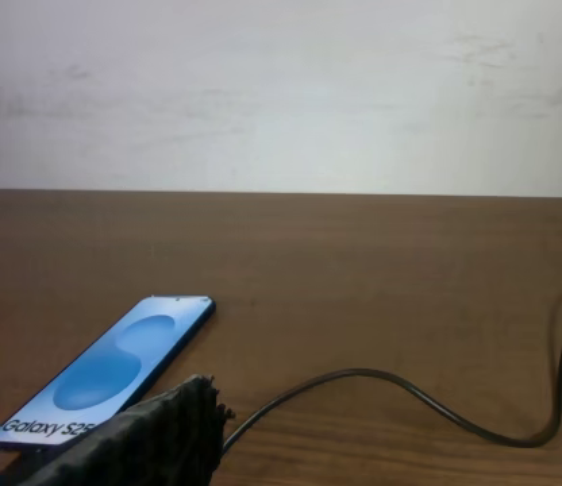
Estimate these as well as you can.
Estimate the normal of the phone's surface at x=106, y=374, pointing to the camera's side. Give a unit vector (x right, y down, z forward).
(-0.20, -0.87, -0.45)
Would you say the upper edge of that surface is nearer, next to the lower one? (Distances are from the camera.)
No
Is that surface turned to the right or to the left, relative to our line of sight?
Left
